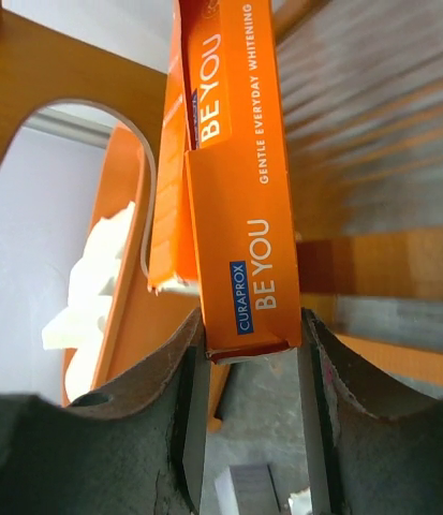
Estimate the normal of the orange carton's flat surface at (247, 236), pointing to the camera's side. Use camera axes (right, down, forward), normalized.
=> [0.01, -0.06, -1.00]
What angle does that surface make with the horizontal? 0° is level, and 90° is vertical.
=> 65 deg
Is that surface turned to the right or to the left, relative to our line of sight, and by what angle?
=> 4 deg to the right
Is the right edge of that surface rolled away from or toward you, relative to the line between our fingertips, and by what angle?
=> 6 deg away from me
